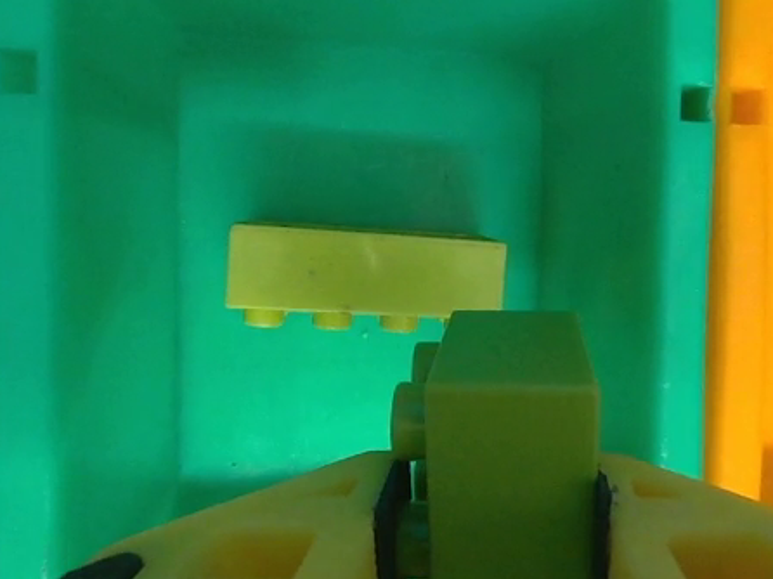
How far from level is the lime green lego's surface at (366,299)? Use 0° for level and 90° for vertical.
3 degrees
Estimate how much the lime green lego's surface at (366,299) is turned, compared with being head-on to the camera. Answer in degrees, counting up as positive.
-6
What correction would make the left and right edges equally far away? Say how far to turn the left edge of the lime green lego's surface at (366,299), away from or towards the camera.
turn it towards the camera by 1 degree
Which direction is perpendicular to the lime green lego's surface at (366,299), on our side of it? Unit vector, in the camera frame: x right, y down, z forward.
[0.01, 0.10, -1.00]
